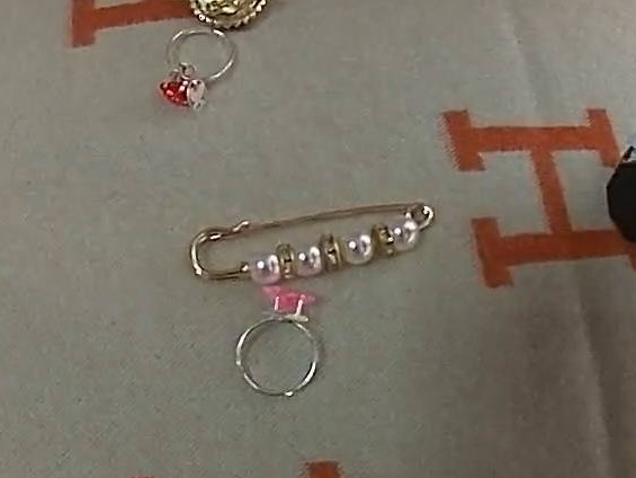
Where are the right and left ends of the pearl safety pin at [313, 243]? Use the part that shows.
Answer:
[436, 225] and [190, 264]
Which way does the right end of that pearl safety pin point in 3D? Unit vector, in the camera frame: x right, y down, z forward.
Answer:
[0.99, -0.15, 0.07]
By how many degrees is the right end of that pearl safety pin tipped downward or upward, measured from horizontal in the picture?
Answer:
9 degrees upward
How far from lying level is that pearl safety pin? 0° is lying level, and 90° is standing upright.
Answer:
3 degrees
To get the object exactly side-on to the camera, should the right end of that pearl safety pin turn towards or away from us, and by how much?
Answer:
Turn it 4 degrees towards us
